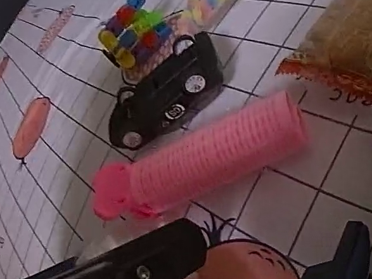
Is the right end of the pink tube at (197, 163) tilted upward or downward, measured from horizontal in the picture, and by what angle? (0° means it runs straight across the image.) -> up by 23 deg
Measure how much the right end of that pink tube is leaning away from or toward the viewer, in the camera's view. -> toward by 29 deg
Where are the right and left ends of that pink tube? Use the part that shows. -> (304, 119) and (93, 209)
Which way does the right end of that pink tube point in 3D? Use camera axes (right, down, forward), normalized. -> (0.82, -0.35, -0.45)
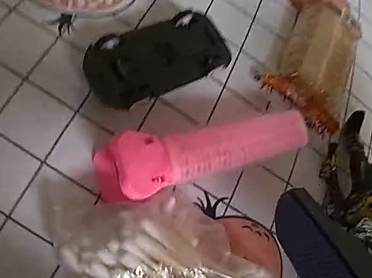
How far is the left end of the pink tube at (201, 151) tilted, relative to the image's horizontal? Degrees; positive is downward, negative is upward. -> 14
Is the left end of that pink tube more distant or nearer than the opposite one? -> nearer
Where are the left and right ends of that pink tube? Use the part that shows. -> (95, 175) and (306, 124)
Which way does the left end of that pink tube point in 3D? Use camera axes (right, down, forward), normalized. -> (-0.83, 0.17, -0.53)
